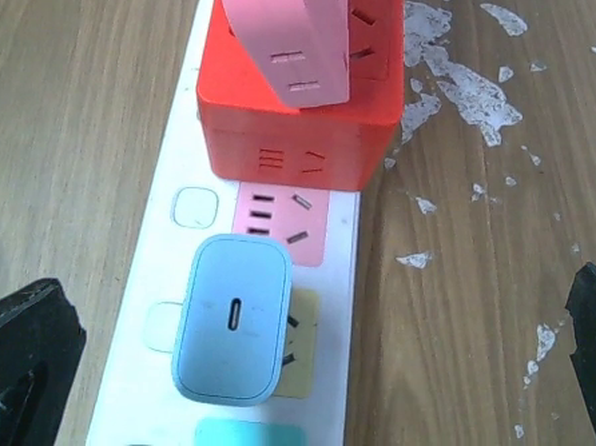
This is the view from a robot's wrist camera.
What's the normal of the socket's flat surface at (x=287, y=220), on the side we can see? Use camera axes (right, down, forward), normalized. [0.02, -0.26, -0.96]
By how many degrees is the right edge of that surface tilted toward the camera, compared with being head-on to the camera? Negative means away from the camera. 0
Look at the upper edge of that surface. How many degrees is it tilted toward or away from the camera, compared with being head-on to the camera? 16 deg away
